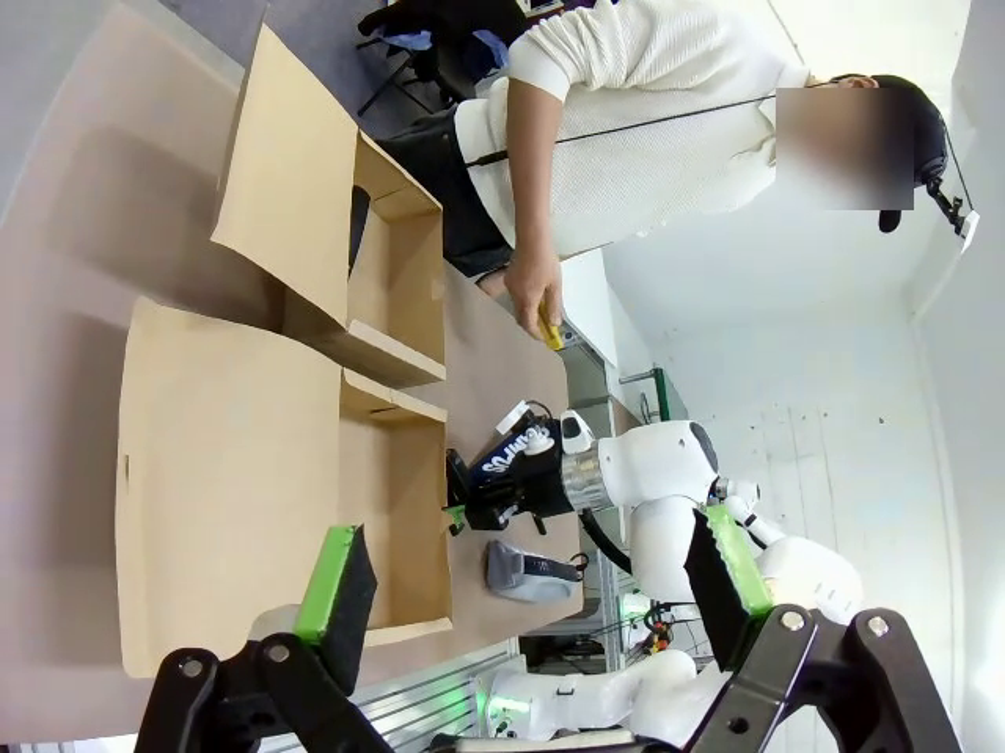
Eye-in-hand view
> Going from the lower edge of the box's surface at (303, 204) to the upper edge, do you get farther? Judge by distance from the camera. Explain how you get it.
Normal (right, down, forward): [0.97, -0.13, -0.20]
Result: Yes.
